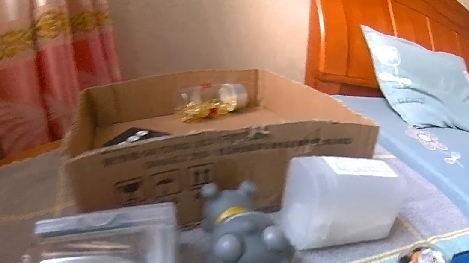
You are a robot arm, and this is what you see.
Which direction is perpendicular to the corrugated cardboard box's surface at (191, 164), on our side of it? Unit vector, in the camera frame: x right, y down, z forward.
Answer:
x=0.38, y=0.34, z=-0.86
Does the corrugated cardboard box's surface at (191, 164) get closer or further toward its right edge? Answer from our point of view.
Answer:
Further.
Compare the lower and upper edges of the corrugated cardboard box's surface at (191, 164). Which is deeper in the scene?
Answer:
The lower edge.
